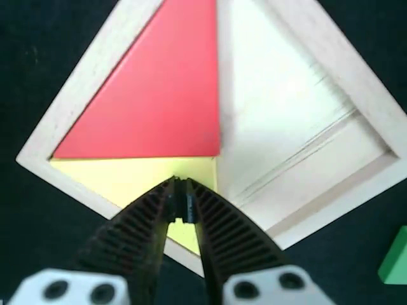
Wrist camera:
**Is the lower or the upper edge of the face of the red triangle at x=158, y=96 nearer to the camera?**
upper

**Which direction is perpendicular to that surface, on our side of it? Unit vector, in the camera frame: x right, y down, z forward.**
(-0.04, 0.54, -0.84)

